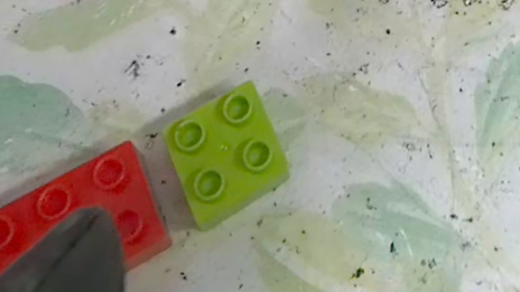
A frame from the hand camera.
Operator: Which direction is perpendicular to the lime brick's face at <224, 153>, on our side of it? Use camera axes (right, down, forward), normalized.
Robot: [-0.09, -0.15, -0.98]
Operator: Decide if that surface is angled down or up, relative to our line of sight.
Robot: up
